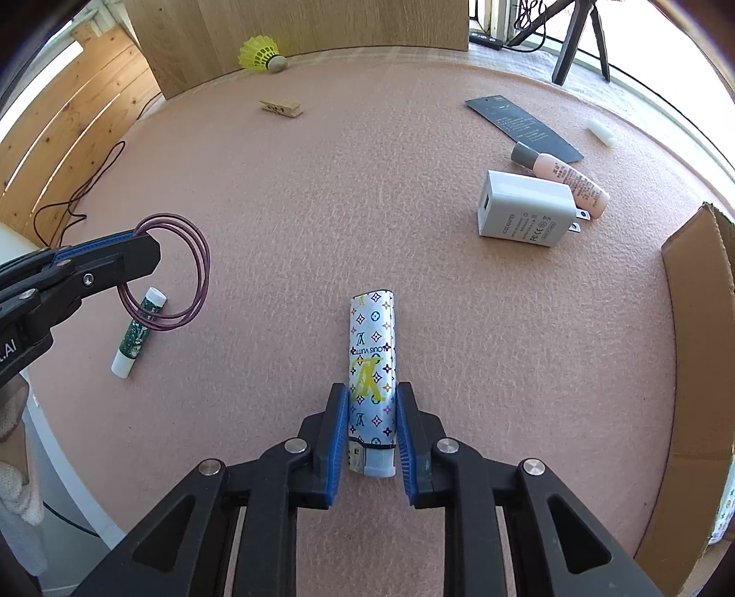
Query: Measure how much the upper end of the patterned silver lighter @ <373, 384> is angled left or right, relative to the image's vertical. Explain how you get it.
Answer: Ends: upper <372, 289>; lower <373, 478>
Result: 0°
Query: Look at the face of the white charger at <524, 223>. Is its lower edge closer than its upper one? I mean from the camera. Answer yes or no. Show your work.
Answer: Normal (right, down, forward): (-0.16, 0.92, -0.35)
Result: No
